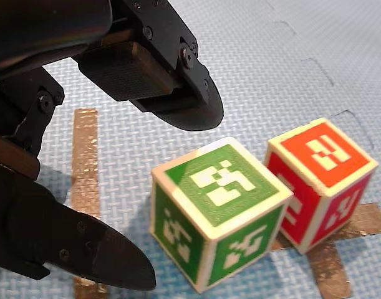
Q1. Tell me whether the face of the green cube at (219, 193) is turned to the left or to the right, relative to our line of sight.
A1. right

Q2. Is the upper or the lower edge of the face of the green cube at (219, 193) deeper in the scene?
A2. upper

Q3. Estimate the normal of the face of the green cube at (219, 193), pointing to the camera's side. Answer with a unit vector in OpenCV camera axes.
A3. [0.10, -0.72, -0.68]

